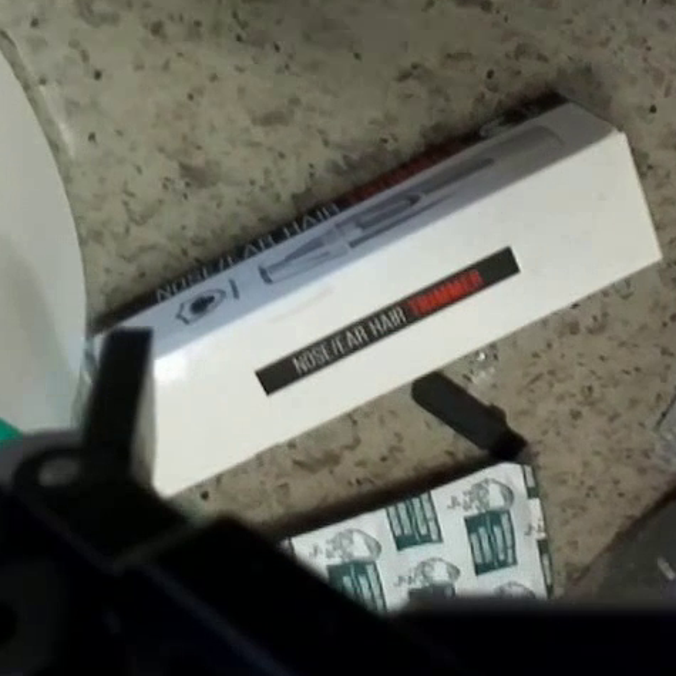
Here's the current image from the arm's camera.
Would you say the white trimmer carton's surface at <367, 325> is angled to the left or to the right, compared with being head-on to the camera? Right
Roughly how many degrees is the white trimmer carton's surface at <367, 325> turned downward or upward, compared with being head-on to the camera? Down by 27°
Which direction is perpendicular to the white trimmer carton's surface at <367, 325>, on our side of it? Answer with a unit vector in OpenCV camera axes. [0.23, 0.45, -0.86]
